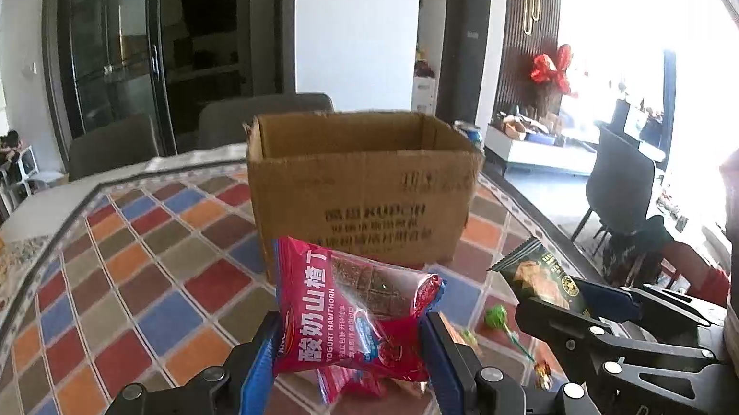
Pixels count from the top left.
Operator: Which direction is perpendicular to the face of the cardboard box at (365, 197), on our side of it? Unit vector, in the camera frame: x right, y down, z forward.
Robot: x=0.25, y=0.56, z=-0.79
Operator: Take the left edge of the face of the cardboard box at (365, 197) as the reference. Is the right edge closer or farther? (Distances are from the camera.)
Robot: farther
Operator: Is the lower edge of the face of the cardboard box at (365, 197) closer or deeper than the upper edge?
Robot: deeper
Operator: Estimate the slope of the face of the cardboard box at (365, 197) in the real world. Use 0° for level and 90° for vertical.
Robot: 88°
